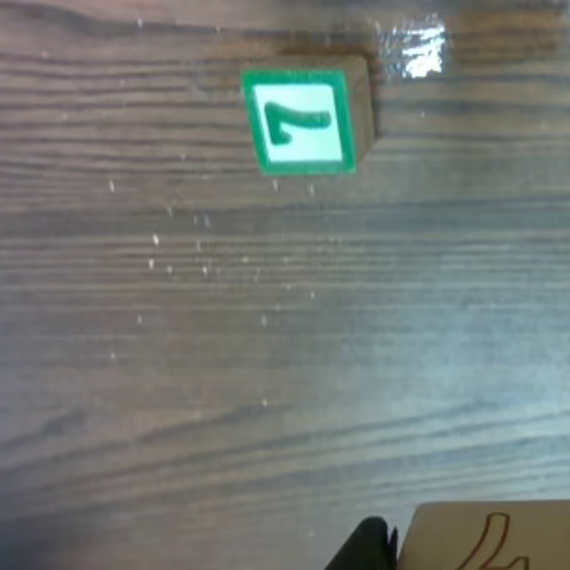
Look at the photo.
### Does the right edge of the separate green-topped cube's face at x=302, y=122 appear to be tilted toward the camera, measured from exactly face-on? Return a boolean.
True

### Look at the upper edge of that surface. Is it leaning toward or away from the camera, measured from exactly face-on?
Toward

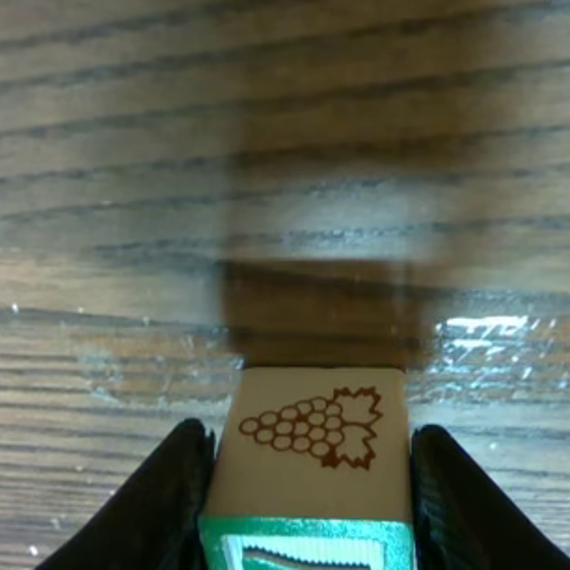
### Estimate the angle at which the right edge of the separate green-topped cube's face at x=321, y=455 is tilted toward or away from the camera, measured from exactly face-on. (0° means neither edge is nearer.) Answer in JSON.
{"direction": "toward", "degrees": 3}

